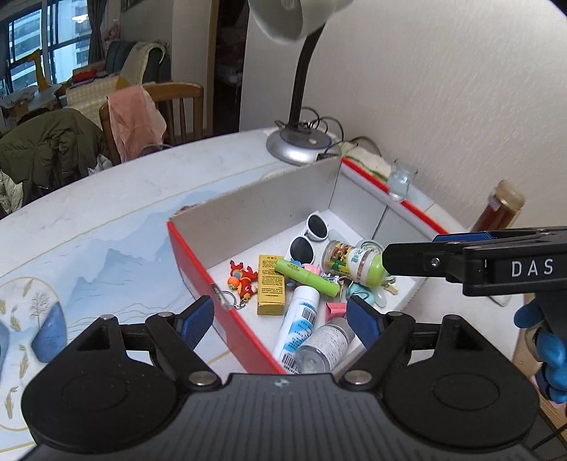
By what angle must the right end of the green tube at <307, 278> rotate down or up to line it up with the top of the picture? turn it up by 25 degrees
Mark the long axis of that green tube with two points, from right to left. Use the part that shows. <338, 292> and <276, 263>
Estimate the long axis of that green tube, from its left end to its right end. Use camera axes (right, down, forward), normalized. [0.90, 0.42, -0.11]
